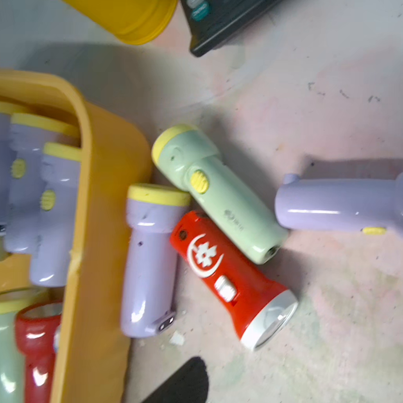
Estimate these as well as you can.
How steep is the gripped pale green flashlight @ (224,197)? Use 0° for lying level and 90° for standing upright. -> 4°
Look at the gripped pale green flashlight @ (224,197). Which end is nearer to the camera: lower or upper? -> the lower end
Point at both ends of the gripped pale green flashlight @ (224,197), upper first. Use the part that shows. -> (164,131) and (274,254)
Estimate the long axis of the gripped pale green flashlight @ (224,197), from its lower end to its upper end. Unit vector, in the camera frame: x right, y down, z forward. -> [-0.58, -0.69, 0.44]
